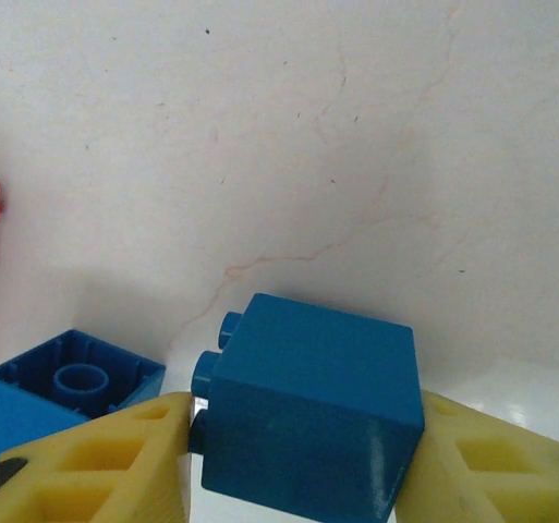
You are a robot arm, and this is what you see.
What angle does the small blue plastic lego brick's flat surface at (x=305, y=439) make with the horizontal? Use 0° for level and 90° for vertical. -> 8 deg
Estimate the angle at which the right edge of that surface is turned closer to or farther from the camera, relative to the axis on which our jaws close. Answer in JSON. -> {"direction": "closer", "degrees": 7}
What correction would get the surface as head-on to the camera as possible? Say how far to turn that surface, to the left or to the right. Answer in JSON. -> {"turn": "right", "degrees": 8}
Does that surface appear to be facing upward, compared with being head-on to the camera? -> no
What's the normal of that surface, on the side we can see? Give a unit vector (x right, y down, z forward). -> x=-0.16, y=0.31, z=-0.94
